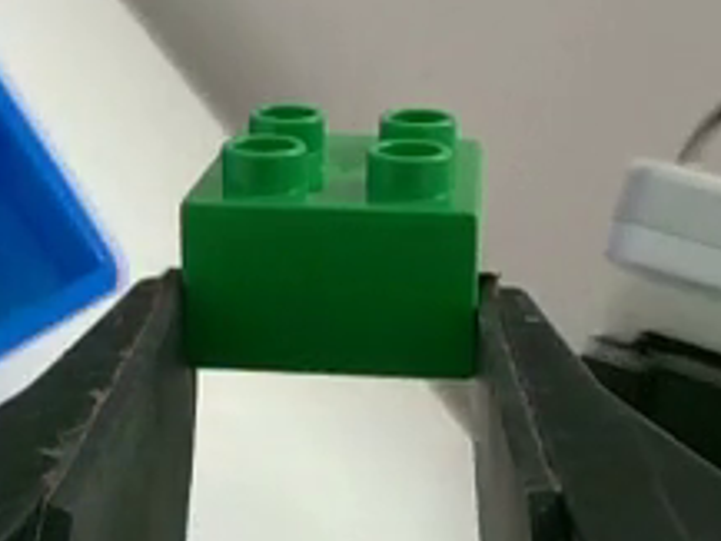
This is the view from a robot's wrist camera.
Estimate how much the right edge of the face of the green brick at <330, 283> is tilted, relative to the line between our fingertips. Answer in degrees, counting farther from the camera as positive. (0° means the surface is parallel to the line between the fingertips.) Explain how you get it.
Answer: Normal (right, down, forward): [-0.09, 0.23, -0.97]
Line between the fingertips: [1.00, -0.01, -0.02]
Result: -4
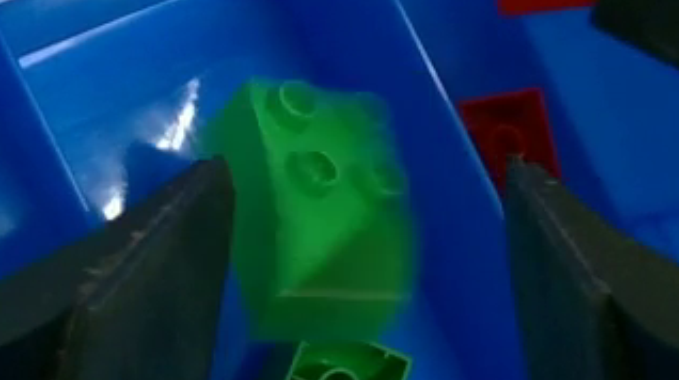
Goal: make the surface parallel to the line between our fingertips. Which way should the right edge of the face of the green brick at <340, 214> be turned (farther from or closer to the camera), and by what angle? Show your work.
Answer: Normal (right, down, forward): [0.45, -0.30, -0.84]
Line between the fingertips: [1.00, 0.00, -0.07]
Result: turn it closer to the camera by 31 degrees
